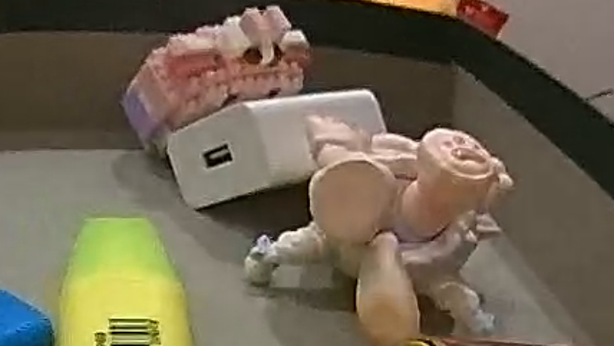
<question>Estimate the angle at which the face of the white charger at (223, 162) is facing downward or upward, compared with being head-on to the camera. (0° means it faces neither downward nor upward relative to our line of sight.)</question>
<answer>downward by 9 deg</answer>
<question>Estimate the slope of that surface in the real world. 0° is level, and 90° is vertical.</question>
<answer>85 deg</answer>
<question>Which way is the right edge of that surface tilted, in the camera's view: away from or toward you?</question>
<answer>toward me</answer>
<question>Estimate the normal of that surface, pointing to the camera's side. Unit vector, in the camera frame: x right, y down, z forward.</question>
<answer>(-0.63, 0.11, -0.77)</answer>
